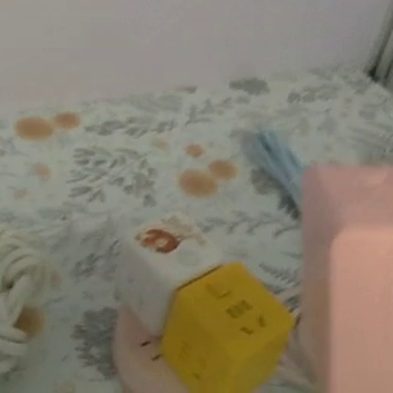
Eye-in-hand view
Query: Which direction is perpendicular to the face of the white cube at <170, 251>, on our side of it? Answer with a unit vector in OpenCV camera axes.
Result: (0.20, -0.73, -0.65)
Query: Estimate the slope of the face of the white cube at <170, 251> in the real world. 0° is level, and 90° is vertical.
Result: 1 deg
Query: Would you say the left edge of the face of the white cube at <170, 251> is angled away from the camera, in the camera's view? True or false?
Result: false
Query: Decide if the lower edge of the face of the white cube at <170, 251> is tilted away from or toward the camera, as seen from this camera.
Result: toward the camera
